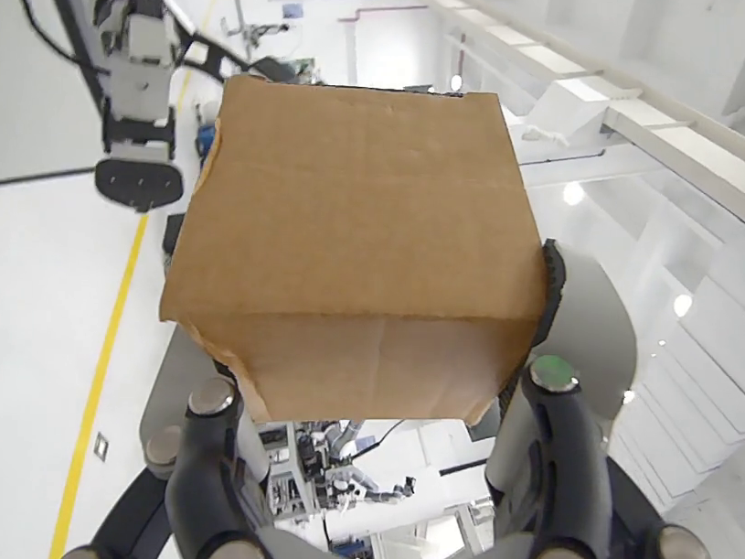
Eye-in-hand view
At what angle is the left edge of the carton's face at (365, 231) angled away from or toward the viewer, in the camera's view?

toward by 2 degrees

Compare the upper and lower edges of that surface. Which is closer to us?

lower

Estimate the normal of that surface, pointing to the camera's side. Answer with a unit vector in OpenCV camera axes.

[0.03, -0.53, -0.85]

